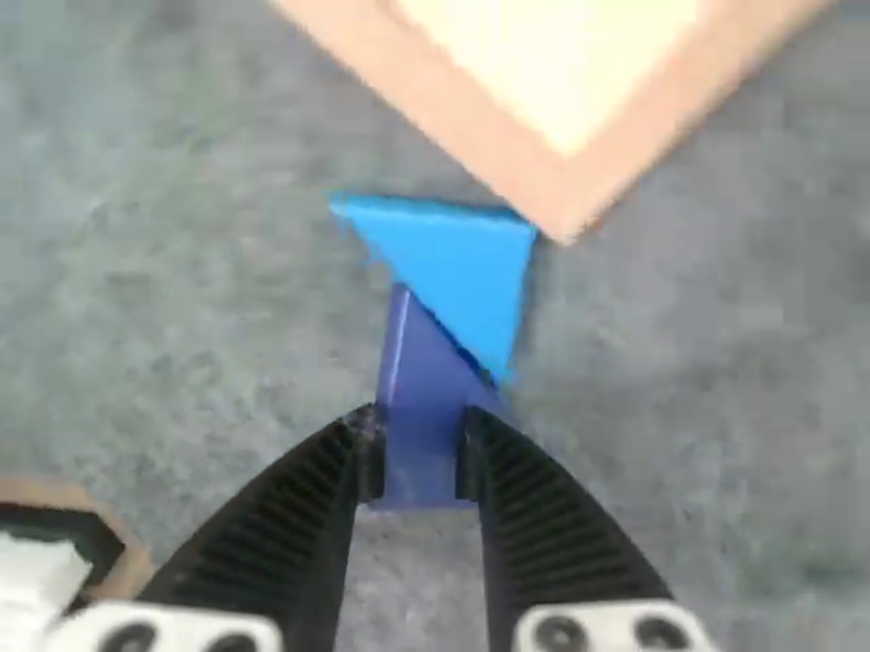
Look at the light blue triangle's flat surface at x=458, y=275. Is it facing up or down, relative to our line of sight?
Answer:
down
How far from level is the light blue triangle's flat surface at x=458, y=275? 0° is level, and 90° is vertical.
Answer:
6°
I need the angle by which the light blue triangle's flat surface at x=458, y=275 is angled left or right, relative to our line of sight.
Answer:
left by 3°
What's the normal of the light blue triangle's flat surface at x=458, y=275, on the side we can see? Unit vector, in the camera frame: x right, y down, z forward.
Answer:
[-0.09, 0.52, -0.85]
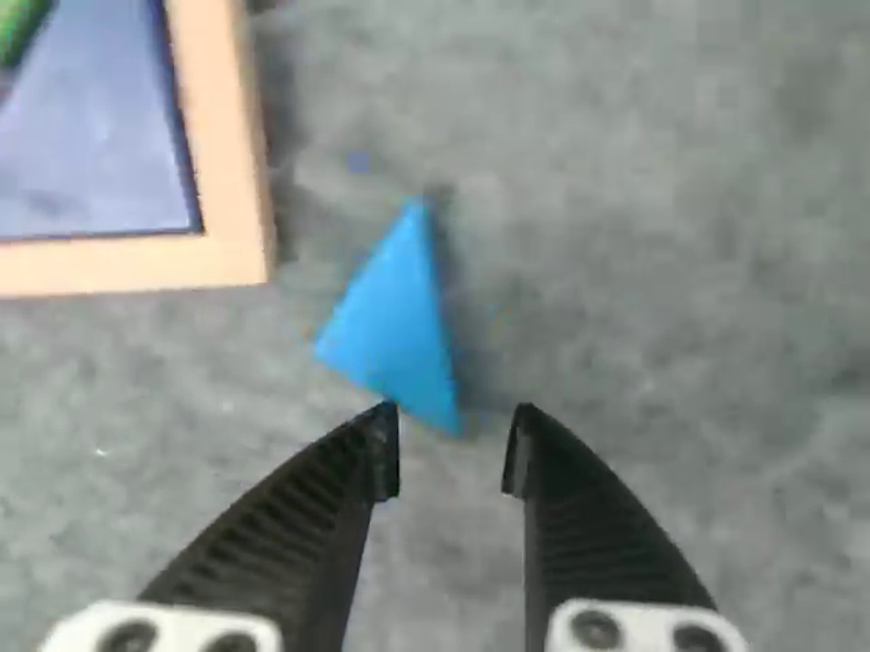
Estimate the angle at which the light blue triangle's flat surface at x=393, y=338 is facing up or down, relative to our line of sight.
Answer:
down by 26°
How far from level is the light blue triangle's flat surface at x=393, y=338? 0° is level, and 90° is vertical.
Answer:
2°
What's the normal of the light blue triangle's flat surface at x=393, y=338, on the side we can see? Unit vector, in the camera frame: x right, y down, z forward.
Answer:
[0.00, 0.42, -0.91]
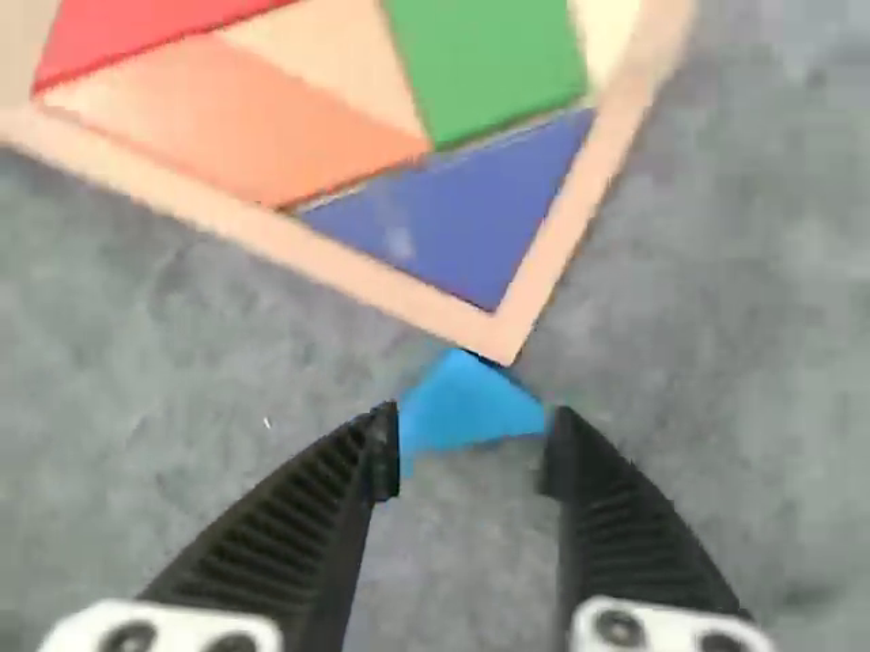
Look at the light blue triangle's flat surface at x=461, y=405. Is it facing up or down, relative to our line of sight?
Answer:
down
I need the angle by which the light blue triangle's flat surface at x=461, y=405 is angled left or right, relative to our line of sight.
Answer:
right by 8°
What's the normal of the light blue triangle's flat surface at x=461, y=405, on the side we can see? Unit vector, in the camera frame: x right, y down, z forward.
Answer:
[0.09, 0.20, -0.98]
